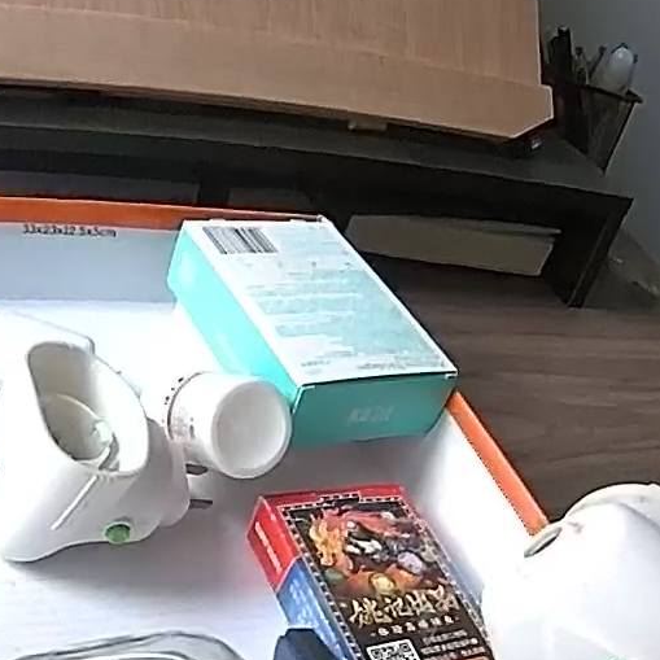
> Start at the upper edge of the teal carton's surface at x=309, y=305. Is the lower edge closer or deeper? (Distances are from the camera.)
closer
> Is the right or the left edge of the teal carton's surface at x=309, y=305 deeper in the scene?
right
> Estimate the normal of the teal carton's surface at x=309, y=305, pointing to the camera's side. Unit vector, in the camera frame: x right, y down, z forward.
(0.32, -0.79, -0.53)
